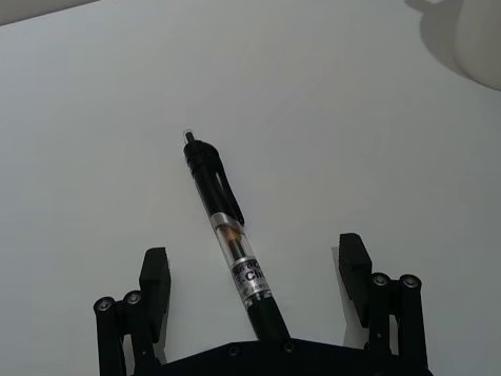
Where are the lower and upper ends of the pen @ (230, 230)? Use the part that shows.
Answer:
(275, 344) and (190, 129)
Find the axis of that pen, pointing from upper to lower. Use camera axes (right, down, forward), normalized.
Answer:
[0.38, 0.83, -0.41]
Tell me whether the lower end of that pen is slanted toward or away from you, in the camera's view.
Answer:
Toward.
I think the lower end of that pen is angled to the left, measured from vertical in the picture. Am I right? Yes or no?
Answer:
No.
